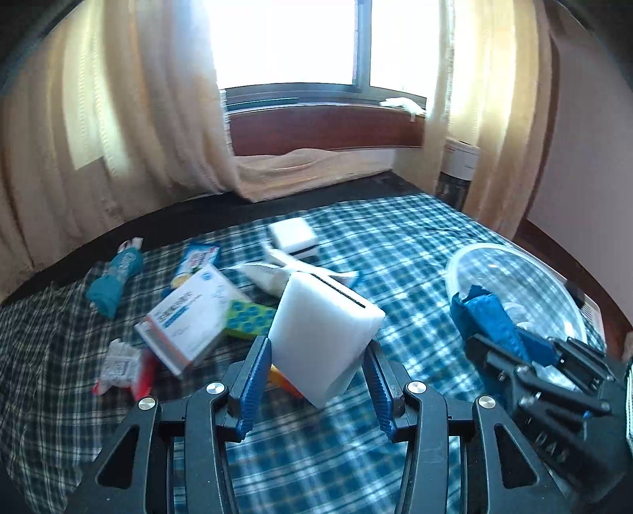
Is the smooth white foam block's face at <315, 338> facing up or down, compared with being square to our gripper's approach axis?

up

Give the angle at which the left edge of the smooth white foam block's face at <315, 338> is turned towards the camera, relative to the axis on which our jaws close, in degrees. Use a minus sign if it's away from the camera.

-28

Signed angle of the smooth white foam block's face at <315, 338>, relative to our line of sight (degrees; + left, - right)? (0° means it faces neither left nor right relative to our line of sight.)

29

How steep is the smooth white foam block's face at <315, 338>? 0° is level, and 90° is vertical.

55°

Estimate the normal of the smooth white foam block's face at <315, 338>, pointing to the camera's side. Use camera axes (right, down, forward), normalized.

[-0.46, -0.03, -0.89]

